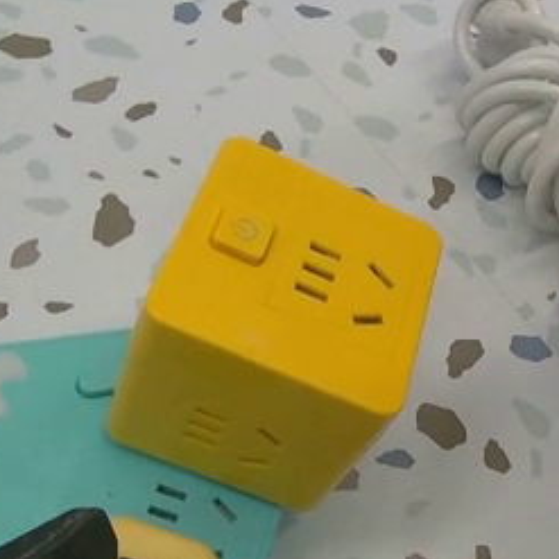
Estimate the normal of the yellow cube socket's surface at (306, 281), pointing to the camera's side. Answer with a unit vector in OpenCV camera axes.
(0.28, -0.55, -0.79)
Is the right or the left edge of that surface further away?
The right edge
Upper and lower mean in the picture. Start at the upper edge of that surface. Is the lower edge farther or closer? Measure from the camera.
Closer
